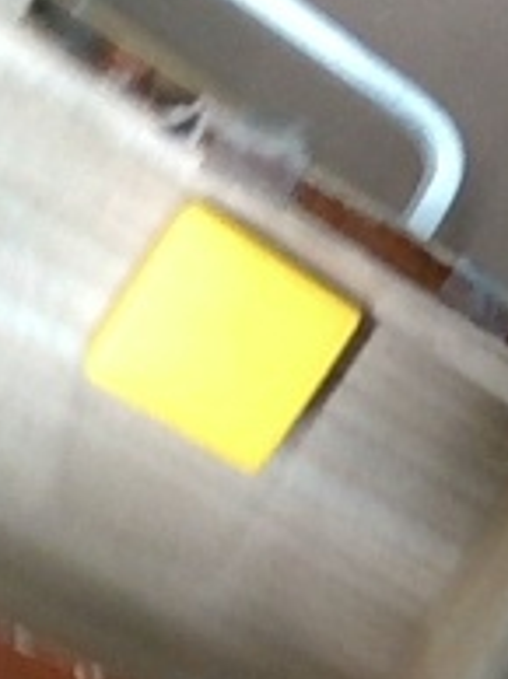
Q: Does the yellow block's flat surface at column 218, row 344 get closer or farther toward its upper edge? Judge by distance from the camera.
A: closer
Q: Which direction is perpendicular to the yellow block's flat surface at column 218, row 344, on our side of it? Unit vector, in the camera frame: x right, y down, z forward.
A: [0.00, 0.17, -0.99]
